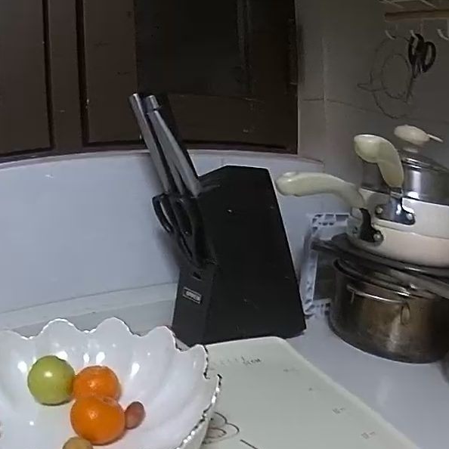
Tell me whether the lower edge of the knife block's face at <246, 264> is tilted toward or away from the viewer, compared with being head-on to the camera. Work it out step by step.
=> Normal (right, down, forward): x=0.51, y=0.14, z=-0.85
Result: away from the viewer
